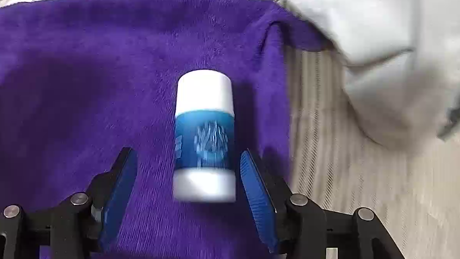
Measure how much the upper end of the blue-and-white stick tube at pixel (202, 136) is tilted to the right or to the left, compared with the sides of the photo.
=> 3 degrees to the right
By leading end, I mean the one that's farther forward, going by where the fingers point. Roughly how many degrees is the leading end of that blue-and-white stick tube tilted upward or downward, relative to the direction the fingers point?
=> 48 degrees upward
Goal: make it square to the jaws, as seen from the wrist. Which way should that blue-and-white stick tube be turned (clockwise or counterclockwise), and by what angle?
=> turn it 5 degrees counterclockwise
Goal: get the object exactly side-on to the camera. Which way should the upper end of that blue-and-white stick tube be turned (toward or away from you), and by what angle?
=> turn it 18 degrees toward me
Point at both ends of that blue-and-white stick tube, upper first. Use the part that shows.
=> (205, 69) and (198, 202)
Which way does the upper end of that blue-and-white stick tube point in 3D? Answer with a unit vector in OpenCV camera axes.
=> (0.00, -0.95, 0.32)
